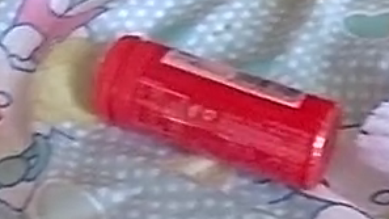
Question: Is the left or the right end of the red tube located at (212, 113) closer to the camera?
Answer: The right end

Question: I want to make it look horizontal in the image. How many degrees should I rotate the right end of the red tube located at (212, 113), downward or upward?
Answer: Turn it 22° upward

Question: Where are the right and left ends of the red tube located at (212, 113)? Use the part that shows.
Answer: (330, 158) and (96, 66)

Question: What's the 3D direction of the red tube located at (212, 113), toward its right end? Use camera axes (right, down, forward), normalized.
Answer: [0.88, 0.33, -0.35]

